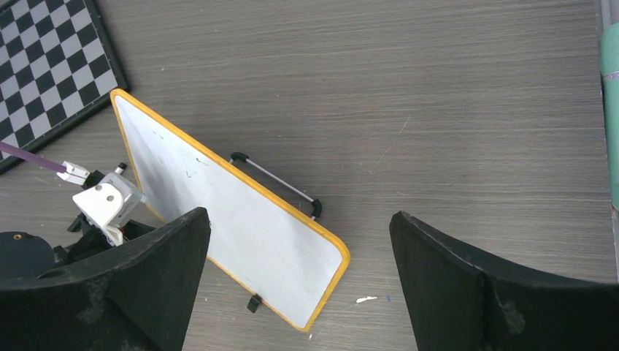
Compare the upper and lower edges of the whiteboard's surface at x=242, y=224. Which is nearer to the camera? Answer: The upper edge
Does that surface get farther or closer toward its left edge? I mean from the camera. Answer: Farther
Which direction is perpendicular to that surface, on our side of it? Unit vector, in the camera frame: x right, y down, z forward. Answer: (-0.53, 0.56, -0.64)
